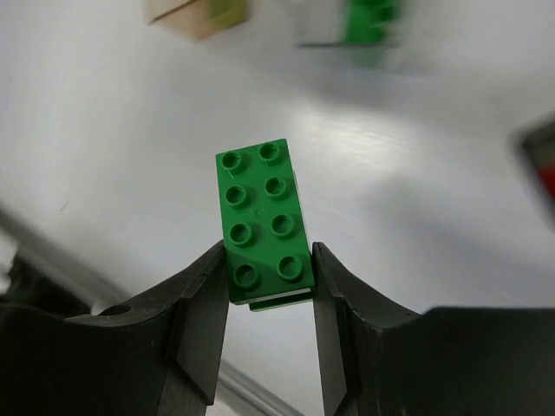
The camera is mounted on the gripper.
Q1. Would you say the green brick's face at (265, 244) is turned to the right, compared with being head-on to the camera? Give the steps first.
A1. Normal (right, down, forward): [-0.15, -0.35, -0.92]
Result: no

